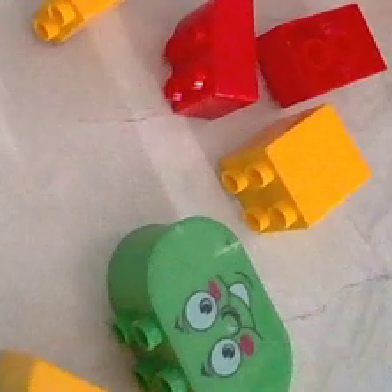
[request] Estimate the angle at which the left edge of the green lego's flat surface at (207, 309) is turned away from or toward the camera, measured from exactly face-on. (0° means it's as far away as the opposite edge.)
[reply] toward the camera by 31°
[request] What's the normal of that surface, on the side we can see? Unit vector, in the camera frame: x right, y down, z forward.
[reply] x=0.50, y=-0.12, z=-0.86
